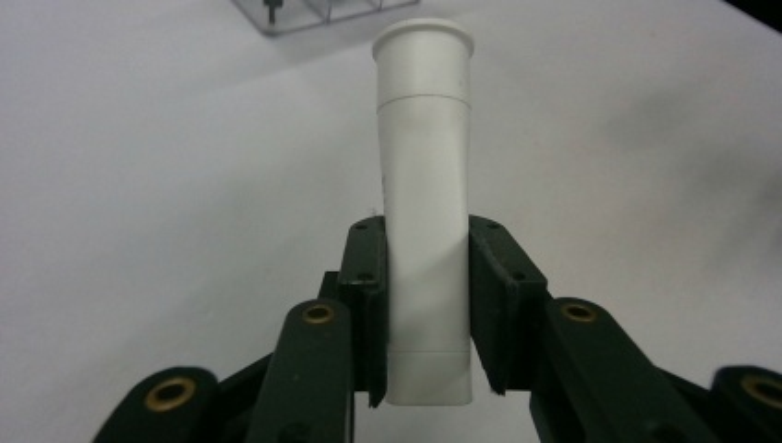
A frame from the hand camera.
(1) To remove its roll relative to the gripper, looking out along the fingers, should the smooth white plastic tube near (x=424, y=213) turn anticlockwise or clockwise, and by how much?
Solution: Turn it clockwise by 2 degrees
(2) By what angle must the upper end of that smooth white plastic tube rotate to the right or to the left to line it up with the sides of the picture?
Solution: Turn it right by 2 degrees
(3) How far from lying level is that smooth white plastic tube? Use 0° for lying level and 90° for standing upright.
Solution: 27 degrees
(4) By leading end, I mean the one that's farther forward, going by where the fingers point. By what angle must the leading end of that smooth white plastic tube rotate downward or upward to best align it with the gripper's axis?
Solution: Turn it down by 65 degrees
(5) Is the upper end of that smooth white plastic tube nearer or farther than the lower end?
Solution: Farther
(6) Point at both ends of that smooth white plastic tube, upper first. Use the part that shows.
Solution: (x=418, y=19) and (x=430, y=405)
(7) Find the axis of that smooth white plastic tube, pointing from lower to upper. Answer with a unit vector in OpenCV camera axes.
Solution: (-0.02, -0.99, 0.11)
